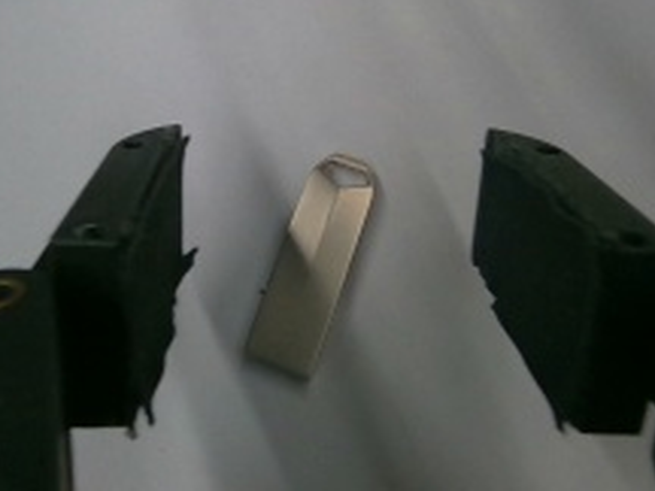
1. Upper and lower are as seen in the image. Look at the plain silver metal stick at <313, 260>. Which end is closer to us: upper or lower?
the lower end
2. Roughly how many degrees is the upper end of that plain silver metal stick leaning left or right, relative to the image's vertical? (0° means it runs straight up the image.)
right by 20 degrees
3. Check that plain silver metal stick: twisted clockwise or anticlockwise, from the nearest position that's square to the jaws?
clockwise
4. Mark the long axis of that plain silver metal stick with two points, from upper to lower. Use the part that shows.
<351, 156> and <273, 369>
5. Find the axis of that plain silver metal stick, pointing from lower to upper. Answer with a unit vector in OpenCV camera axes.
[0.34, -0.91, 0.24]
